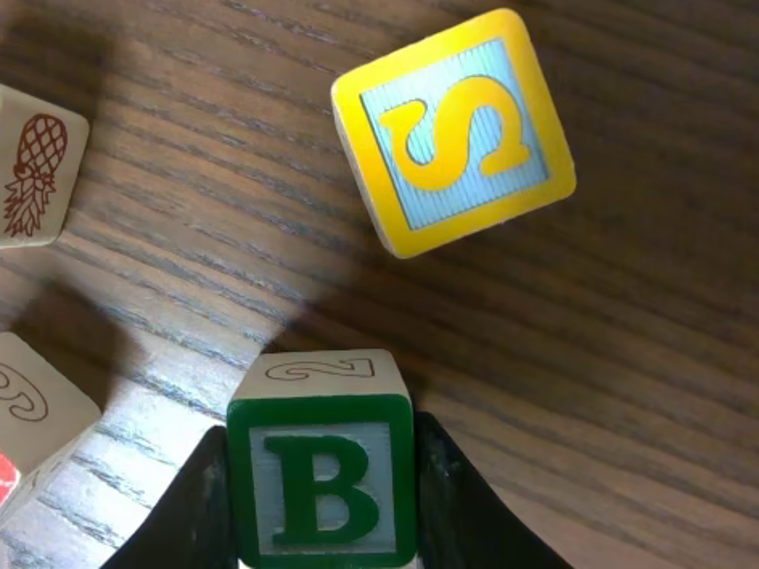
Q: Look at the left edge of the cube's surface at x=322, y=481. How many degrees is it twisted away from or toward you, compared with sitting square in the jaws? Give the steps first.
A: Normal (right, down, forward): [0.08, 0.08, -0.99]
Line between the fingertips: [0.99, 0.01, 0.13]
Result: Away from me by 3 deg
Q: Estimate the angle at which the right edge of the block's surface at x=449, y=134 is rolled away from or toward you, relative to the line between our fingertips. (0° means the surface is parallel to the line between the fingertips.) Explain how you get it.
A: Normal (right, down, forward): [0.04, 0.11, -0.99]
Line between the fingertips: [0.99, 0.01, 0.13]
Result: Toward me by 5 deg
